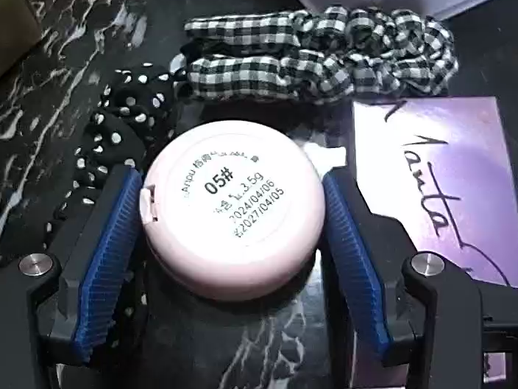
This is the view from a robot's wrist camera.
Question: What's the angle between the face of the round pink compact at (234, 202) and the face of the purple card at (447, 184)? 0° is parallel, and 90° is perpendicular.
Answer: 8°

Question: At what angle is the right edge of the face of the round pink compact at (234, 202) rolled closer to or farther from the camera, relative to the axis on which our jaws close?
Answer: 0°

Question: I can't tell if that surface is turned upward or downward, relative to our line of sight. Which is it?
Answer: upward

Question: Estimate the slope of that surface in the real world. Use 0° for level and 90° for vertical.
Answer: 7°

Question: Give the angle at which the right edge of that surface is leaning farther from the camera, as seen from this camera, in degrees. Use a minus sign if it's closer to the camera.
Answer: 1

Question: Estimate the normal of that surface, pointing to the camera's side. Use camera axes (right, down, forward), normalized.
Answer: [0.06, -0.39, -0.92]

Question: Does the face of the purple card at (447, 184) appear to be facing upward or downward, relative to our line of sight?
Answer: upward

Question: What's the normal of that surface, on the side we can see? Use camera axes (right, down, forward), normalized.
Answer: [-0.07, -0.40, -0.91]

